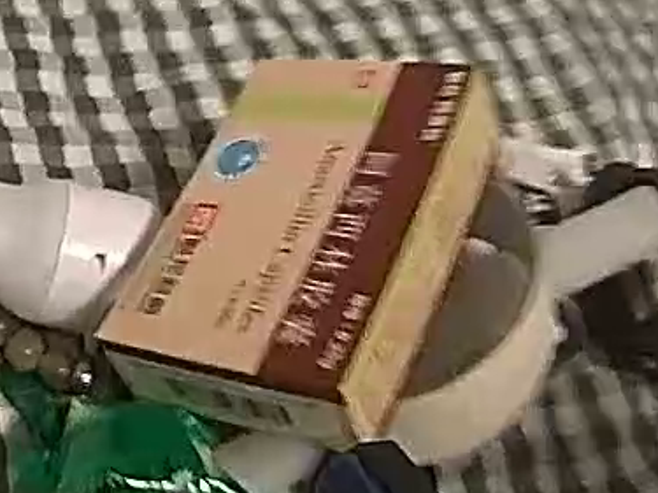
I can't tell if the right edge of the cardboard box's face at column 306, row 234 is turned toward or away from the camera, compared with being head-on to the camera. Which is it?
toward the camera
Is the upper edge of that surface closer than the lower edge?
no
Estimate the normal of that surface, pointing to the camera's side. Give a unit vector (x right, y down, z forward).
x=-0.29, y=-0.63, z=-0.72
